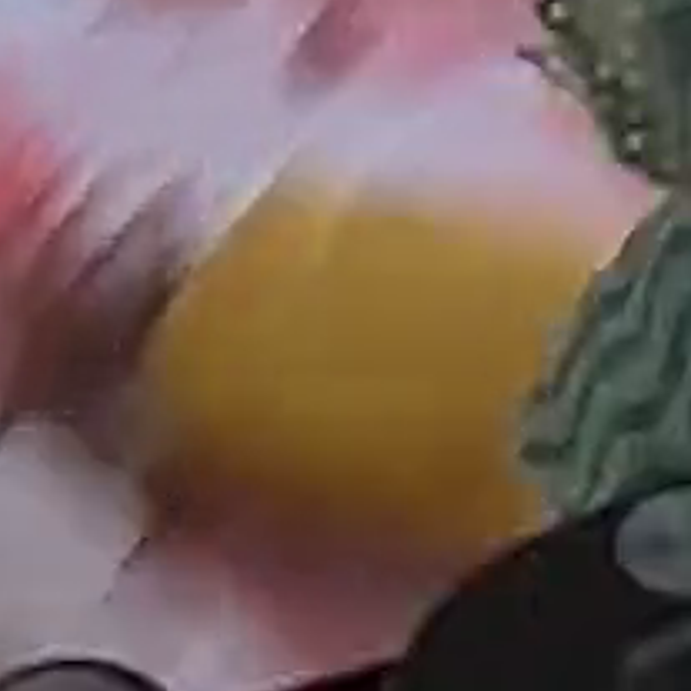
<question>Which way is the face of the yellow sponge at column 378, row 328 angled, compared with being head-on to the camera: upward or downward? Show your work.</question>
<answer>Normal (right, down, forward): [-0.18, -0.65, -0.73]
Result: Upward</answer>
